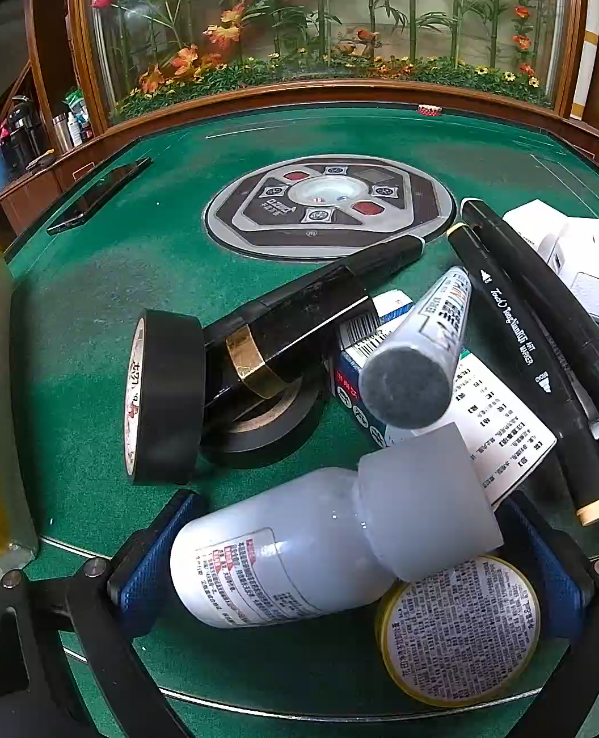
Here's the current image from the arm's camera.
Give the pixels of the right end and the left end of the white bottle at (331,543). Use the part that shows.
(481,480) and (174,587)
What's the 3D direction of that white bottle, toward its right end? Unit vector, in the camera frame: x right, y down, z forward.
(0.88, -0.43, -0.19)
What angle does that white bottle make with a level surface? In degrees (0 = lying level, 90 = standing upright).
17°
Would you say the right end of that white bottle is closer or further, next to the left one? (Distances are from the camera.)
closer
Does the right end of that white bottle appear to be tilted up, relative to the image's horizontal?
yes
